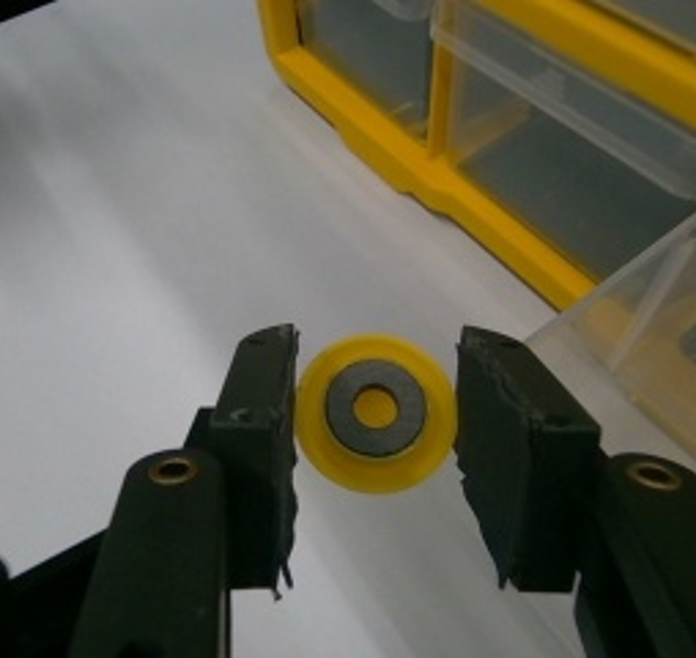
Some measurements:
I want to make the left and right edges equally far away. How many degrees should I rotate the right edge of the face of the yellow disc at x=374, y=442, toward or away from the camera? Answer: Turn it 6 degrees toward the camera
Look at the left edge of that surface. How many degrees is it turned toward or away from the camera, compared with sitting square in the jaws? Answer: 1 degree toward
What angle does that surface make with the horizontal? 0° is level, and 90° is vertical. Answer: 21 degrees
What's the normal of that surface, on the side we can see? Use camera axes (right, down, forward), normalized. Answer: (0.07, -0.21, -0.98)
